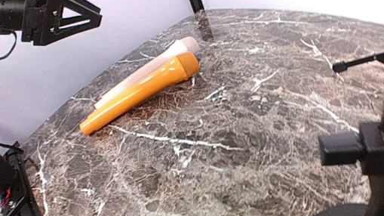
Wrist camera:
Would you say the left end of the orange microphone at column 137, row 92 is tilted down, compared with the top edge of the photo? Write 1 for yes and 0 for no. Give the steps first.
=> Ends: left column 81, row 131; right column 196, row 59
Result: 1
